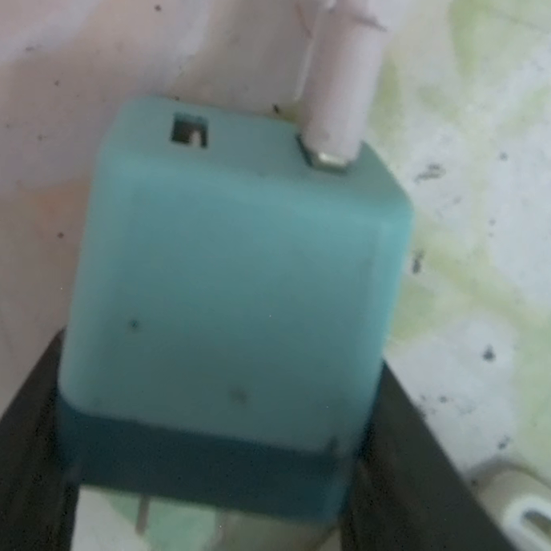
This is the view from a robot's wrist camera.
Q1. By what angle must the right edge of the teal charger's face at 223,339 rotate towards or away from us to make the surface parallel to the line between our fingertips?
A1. turn it 1 deg away from us

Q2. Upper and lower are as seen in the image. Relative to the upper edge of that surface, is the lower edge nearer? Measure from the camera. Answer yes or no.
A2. no

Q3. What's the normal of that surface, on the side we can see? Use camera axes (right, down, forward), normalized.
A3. x=0.11, y=0.48, z=-0.87

